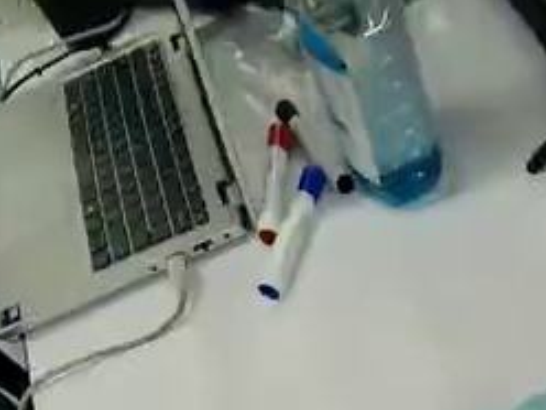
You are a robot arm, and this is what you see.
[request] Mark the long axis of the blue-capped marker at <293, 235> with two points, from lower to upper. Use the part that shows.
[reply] <270, 299> and <319, 166>
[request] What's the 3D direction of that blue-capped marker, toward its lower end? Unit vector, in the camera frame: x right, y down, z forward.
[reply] [-0.36, 0.72, -0.59]
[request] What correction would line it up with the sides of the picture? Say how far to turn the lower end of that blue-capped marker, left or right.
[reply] turn it 20° right
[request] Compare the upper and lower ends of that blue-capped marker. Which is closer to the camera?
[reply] the lower end
